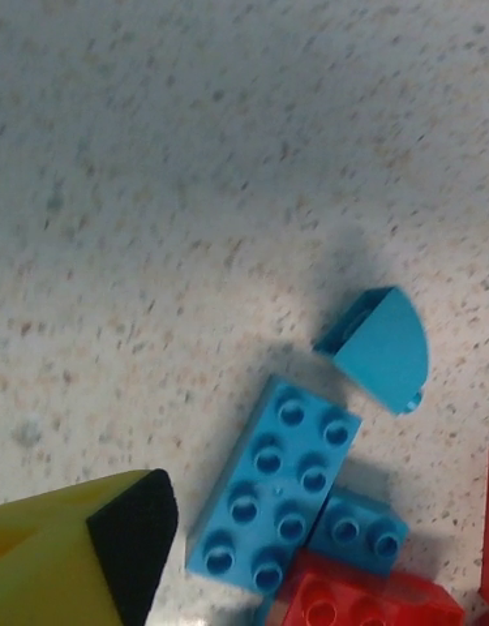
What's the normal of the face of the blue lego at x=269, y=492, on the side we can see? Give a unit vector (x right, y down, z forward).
[0.06, -0.01, -1.00]

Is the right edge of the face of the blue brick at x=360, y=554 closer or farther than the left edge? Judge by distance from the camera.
Farther

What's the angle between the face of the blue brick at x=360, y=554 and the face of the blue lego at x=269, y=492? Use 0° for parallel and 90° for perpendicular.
2°

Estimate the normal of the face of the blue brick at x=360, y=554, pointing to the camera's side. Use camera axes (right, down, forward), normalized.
[0.09, -0.01, -1.00]

